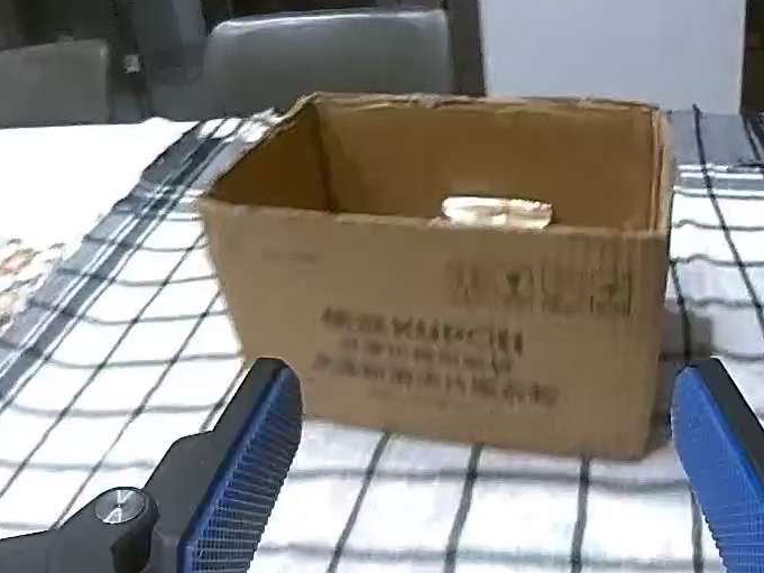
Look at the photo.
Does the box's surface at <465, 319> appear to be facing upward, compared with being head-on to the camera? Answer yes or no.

No.

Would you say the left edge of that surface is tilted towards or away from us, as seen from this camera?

Away.

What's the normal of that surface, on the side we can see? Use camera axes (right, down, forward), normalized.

[-0.35, 0.61, -0.72]

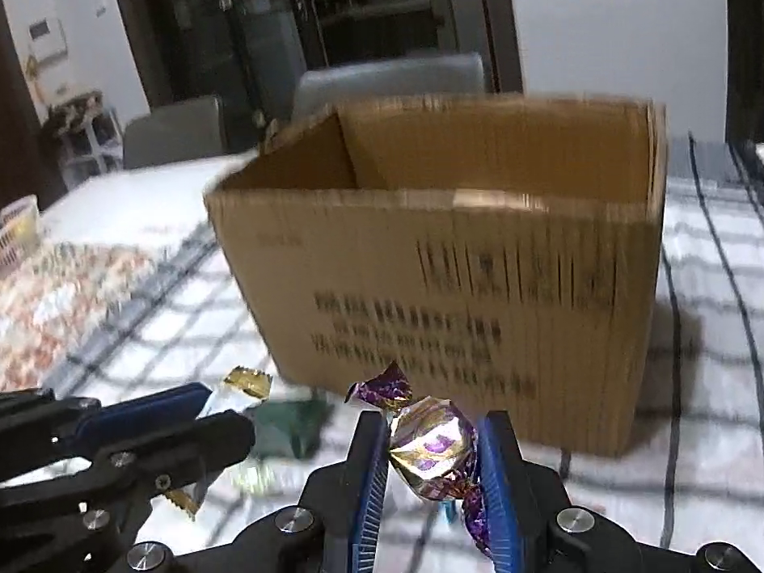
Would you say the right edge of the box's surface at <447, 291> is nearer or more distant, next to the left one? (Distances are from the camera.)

Nearer.

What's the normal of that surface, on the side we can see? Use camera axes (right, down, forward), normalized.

[-0.47, 0.60, -0.65]

